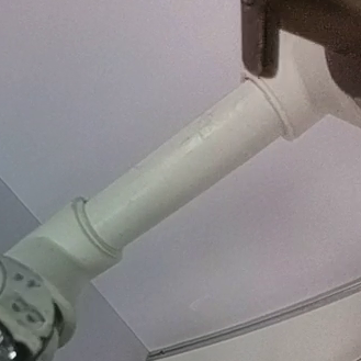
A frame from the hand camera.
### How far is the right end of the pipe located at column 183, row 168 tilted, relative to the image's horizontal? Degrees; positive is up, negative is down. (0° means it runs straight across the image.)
37

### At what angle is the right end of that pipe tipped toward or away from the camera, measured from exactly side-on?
Toward the camera by 3 degrees

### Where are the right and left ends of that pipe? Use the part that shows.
column 269, row 101 and column 95, row 234

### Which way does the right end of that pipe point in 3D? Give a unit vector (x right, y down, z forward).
(0.80, -0.60, -0.08)

